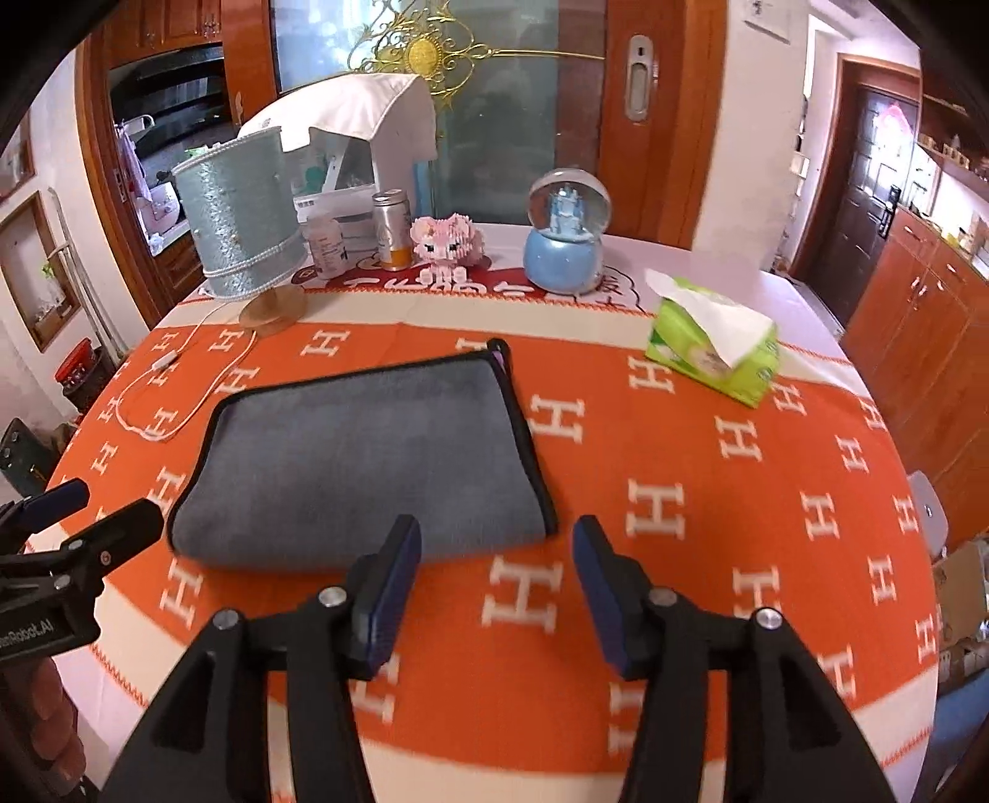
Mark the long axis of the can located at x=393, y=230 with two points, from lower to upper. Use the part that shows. x=397, y=270 and x=389, y=189
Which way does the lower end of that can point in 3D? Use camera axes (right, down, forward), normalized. x=-0.02, y=0.73, z=0.69
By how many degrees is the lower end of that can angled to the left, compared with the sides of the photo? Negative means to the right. -6
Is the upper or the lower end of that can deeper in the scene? The lower end
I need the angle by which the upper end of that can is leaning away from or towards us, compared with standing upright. Away from us by 3°
